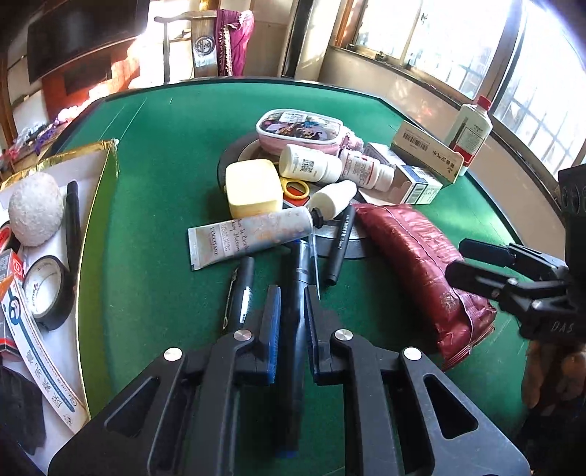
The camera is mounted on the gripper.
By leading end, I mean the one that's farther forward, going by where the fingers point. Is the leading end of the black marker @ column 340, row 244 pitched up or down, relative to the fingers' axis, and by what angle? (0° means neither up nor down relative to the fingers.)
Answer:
39° up
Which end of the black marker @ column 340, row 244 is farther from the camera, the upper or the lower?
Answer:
Upper
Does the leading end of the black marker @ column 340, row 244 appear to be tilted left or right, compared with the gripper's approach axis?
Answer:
Right
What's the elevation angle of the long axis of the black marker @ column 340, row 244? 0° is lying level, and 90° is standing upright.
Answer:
4°
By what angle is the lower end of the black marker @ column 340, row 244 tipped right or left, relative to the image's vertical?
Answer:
16° left
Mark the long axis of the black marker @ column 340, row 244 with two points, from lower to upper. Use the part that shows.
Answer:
column 328, row 284 and column 351, row 204
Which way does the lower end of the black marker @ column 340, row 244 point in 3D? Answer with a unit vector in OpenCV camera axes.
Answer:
[-0.35, 0.75, -0.56]
